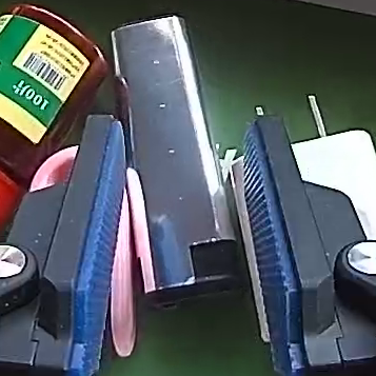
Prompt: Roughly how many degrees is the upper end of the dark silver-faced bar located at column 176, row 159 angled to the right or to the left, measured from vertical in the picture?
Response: 12 degrees left

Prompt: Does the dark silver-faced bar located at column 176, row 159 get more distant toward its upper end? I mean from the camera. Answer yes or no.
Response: Yes

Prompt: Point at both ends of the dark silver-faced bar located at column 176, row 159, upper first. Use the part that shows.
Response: column 146, row 20 and column 206, row 297

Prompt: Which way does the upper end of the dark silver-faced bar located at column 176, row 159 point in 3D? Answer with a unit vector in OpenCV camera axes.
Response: x=-0.20, y=-0.91, z=0.37

